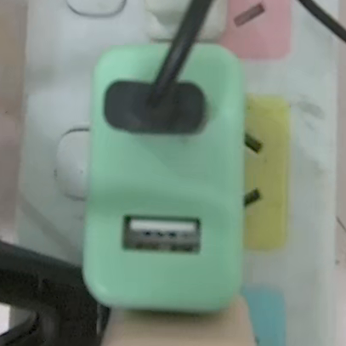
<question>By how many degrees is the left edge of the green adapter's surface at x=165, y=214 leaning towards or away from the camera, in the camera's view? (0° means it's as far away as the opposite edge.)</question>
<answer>2 degrees away from the camera</answer>
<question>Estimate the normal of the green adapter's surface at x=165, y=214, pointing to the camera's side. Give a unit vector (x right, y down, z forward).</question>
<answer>x=-0.03, y=-0.01, z=-1.00</answer>
